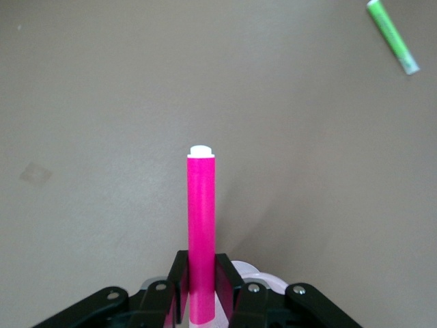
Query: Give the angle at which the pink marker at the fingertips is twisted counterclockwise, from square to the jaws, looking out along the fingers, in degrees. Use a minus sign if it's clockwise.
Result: -1
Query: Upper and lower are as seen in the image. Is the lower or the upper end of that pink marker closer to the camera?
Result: The upper end.
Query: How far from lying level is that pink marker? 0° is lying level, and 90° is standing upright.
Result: 16°.
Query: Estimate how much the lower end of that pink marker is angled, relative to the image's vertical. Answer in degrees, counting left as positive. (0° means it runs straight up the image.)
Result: 0
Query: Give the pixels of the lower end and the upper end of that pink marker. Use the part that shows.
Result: 202,325 and 201,145
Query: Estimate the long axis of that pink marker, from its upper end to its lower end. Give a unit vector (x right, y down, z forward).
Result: [0.00, 1.00, 0.09]
